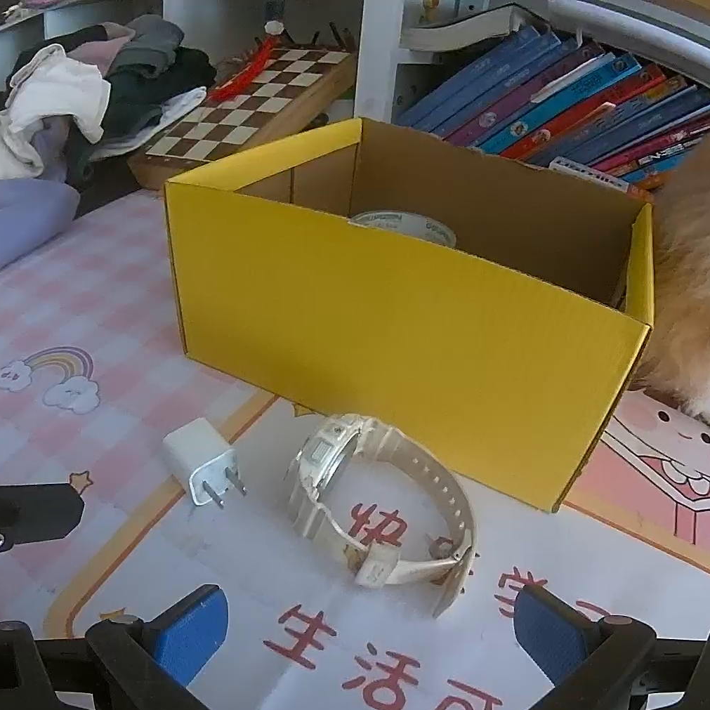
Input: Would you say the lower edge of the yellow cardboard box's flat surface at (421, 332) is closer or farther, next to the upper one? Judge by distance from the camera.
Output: Farther
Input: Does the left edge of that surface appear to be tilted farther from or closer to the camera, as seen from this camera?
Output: Farther
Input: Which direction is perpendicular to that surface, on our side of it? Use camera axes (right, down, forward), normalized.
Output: (-0.47, 0.50, -0.73)
